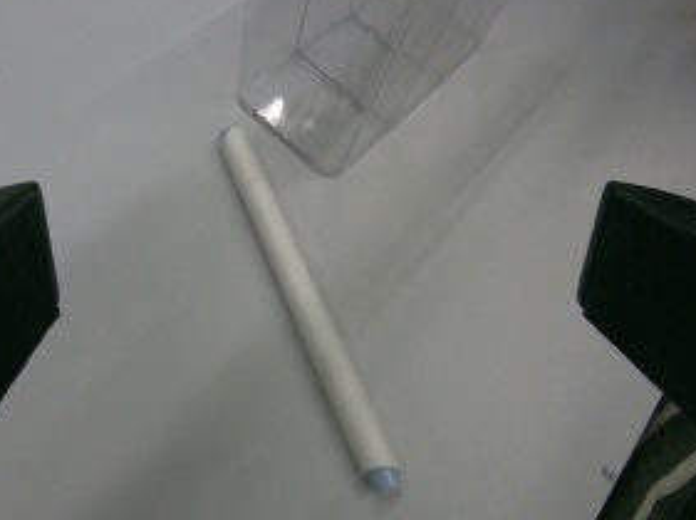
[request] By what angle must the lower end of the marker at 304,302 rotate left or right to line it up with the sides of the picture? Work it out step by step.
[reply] Ends: lower 391,493; upper 225,130
Result: Turn it 24° left
